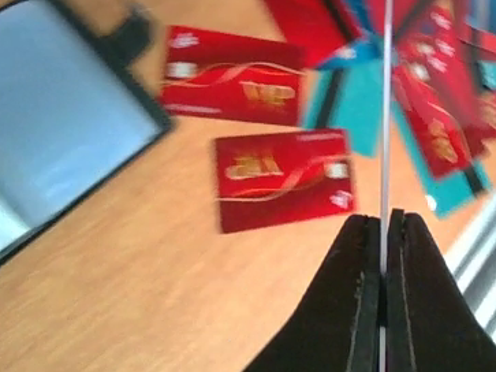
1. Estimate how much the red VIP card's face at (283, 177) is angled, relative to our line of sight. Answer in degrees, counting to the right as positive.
18
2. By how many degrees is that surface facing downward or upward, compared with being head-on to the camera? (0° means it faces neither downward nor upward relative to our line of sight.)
Up by 6 degrees
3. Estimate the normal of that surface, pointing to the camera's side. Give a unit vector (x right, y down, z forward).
x=0.25, y=-0.09, z=-0.96
